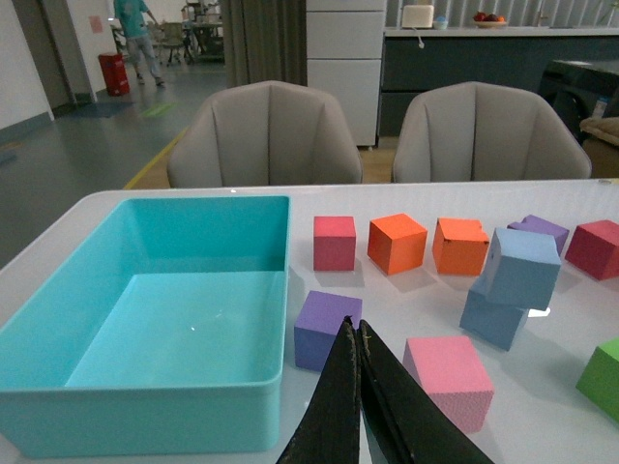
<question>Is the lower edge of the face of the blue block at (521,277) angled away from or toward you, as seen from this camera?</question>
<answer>away</answer>
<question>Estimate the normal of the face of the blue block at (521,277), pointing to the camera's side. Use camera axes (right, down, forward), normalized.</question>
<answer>(-0.39, 0.46, -0.80)</answer>
